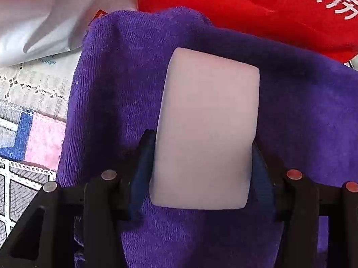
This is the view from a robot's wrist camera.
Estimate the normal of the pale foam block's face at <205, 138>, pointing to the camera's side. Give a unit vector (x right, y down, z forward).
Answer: [0.19, 0.03, -0.98]
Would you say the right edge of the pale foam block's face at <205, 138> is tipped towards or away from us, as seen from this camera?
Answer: Away.
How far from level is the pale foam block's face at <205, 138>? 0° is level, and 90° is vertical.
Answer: 9 degrees.
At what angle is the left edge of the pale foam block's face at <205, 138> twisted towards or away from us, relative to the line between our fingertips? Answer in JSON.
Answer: {"direction": "towards", "degrees": 16}
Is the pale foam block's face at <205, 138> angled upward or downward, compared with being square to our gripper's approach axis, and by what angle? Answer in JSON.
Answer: {"direction": "up", "degrees": 28}
